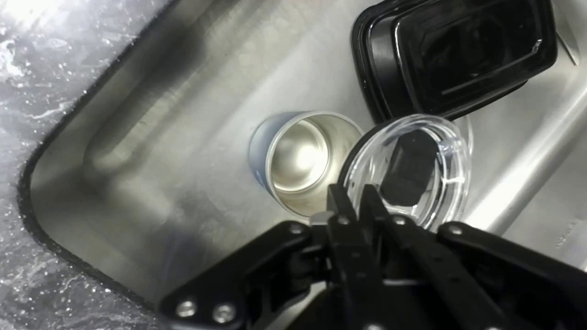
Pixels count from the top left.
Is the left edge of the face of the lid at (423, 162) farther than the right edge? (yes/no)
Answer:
no
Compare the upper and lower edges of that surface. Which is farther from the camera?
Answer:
lower
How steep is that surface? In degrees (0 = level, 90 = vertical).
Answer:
9 degrees
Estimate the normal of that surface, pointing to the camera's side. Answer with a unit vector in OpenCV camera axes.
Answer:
[0.11, 0.20, -0.97]
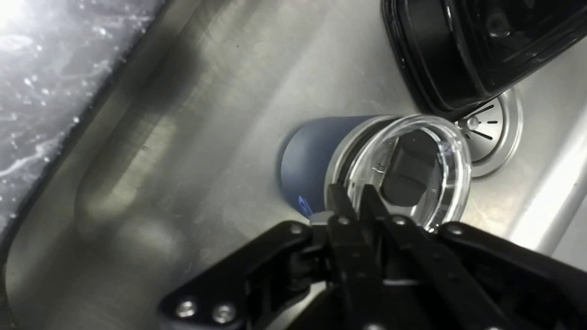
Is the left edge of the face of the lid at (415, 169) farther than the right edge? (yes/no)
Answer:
no
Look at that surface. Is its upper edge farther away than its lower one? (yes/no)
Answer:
no
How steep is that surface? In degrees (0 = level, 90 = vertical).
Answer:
4 degrees
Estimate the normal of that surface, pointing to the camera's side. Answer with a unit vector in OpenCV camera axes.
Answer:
[0.27, 0.16, -0.95]
